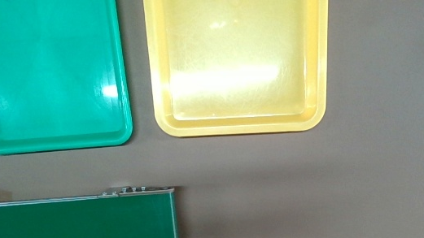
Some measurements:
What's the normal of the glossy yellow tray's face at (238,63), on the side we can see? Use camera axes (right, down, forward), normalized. x=-0.03, y=0.00, z=-1.00
